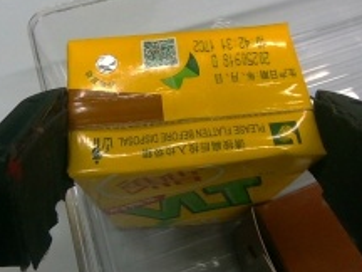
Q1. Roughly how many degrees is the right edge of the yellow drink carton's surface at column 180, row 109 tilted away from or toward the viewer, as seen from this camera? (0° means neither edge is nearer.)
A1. 2 degrees away from the viewer

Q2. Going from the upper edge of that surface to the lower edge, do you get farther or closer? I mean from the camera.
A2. closer

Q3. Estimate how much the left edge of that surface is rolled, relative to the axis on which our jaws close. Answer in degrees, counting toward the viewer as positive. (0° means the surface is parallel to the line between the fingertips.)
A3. -2

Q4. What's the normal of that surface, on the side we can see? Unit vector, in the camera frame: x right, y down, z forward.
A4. (0.04, -0.26, -0.96)

